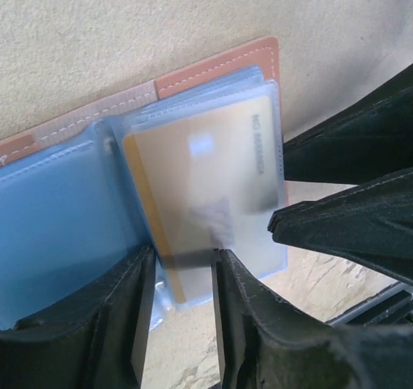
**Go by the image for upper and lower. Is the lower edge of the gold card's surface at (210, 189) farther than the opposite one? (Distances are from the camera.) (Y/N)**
Y

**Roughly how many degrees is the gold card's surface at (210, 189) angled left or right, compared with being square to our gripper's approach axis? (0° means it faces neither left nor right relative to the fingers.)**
23° right

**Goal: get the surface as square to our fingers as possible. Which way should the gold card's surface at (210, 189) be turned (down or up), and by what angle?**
turn it 24° down

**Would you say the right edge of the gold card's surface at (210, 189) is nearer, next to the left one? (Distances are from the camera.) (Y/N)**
N

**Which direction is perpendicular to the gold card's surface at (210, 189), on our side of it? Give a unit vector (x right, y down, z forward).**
x=0.37, y=0.38, z=-0.85

